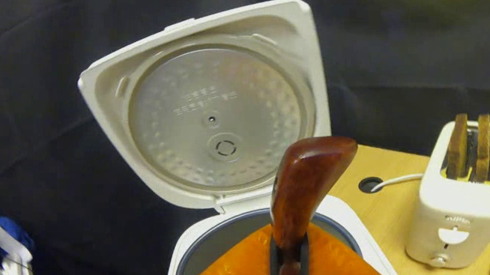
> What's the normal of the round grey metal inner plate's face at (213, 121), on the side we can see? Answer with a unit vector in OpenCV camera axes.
[0.03, 0.55, -0.84]
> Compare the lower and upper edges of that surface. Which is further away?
the lower edge
